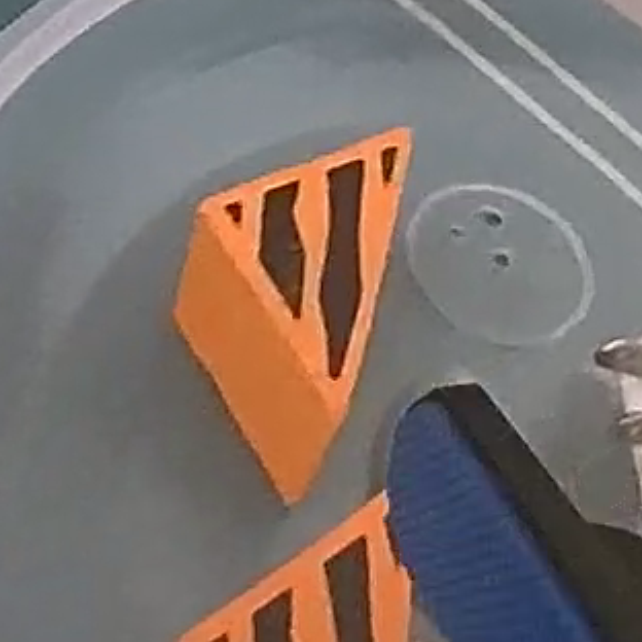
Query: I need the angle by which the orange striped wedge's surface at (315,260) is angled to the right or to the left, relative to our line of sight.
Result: 16 degrees to the right
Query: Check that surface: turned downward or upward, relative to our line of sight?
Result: Upward
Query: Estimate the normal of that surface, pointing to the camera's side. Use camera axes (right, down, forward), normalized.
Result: x=0.23, y=-0.55, z=-0.80
